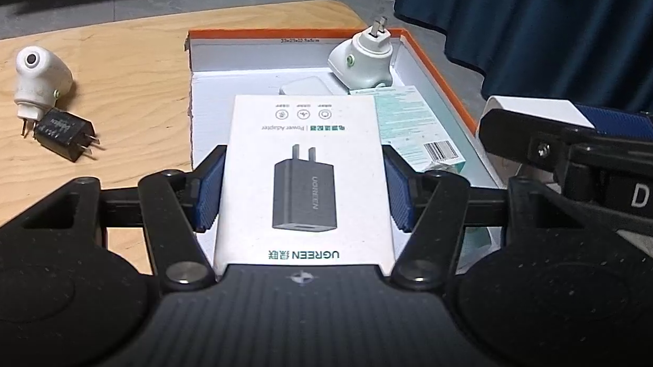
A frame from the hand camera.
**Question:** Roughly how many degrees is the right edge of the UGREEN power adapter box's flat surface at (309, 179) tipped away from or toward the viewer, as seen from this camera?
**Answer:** 0°

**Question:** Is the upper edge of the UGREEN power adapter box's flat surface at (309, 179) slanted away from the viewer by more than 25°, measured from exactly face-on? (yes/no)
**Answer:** Yes

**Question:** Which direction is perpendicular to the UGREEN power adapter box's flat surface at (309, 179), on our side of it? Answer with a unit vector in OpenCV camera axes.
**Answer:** (0.03, -0.56, -0.83)

